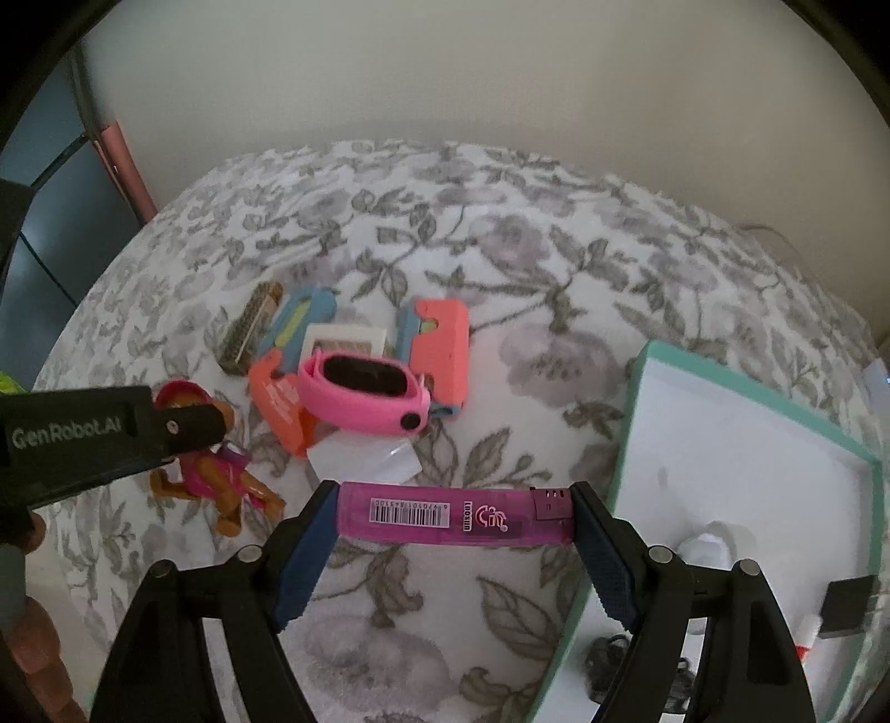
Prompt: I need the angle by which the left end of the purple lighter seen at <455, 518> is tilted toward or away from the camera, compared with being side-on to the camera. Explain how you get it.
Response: Ends: left <336, 512>; right <573, 515>
Axis, right to left (right, down, forward): x=-1.00, y=-0.04, z=-0.03
Result: 5° toward the camera

